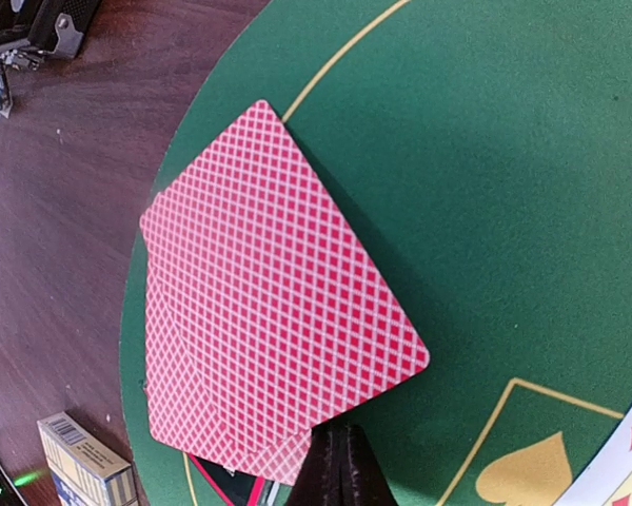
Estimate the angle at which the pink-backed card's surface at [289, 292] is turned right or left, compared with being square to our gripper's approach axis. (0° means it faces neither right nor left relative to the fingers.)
22° left
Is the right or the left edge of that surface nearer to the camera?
Right
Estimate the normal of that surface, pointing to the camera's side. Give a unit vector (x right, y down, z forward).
[-0.39, -0.11, -0.92]
